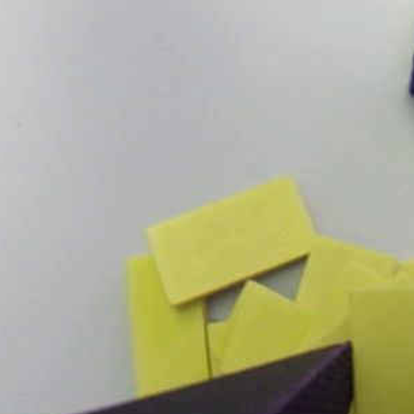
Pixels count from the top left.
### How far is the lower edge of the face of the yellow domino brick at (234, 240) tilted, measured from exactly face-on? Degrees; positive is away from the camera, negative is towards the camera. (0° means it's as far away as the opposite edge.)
-8

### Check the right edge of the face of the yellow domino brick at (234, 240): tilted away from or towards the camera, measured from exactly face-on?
towards the camera

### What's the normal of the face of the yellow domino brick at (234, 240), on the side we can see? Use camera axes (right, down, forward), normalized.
[-0.22, -0.19, -0.96]

